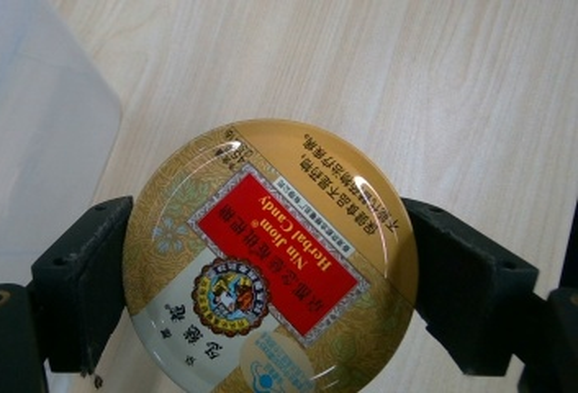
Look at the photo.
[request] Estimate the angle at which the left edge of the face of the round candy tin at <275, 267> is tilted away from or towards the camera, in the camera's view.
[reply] Towards by 5 deg.
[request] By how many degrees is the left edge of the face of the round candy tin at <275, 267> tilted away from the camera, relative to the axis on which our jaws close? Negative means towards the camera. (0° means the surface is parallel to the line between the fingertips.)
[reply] 2
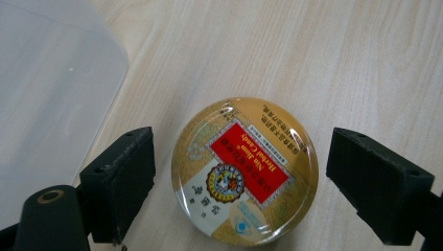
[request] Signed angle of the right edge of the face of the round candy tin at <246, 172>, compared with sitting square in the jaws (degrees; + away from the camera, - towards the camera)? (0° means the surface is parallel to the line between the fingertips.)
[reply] -3
